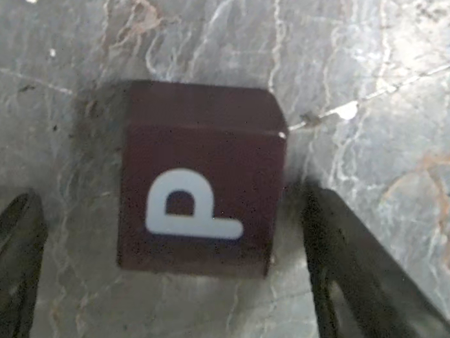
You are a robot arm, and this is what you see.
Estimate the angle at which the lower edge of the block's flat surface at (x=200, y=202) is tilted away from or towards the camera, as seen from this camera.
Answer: 37° away.
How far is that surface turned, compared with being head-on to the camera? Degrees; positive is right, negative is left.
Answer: 4
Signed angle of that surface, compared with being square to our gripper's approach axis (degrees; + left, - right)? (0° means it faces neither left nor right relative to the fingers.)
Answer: 0
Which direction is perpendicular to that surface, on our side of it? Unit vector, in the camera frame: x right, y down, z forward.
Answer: [0.11, 0.55, -0.83]
